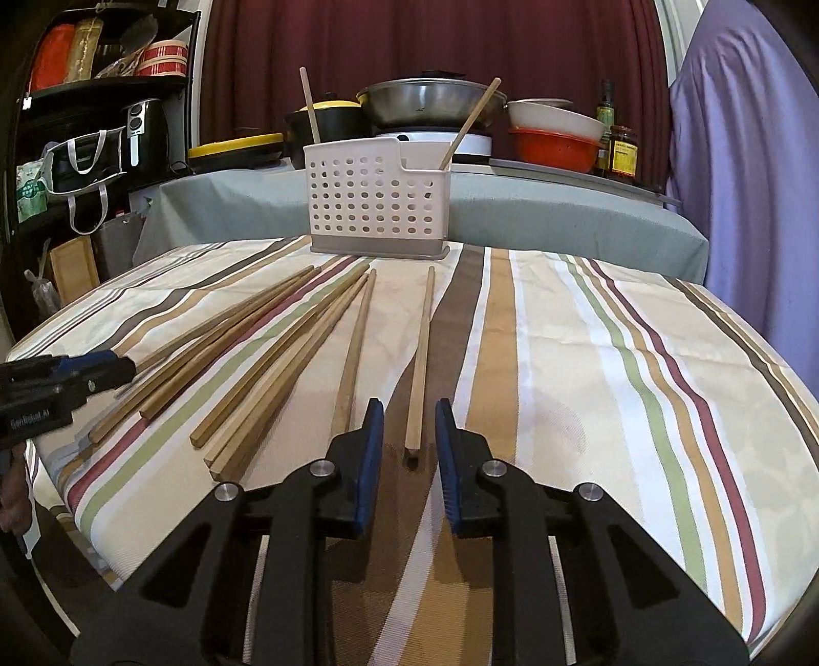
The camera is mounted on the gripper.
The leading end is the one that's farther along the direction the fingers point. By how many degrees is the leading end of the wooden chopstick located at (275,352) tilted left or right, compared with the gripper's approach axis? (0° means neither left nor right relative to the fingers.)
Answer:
13 deg right.
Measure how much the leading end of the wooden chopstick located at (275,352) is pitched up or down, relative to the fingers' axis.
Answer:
15 deg up.
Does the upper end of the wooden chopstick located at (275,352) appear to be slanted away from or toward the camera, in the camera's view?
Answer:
Away.
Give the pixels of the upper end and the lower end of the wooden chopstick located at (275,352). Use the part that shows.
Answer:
(365,264) and (192,445)
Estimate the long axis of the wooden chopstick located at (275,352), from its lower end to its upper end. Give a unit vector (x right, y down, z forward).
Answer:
x=0.21, y=-0.49, z=0.84
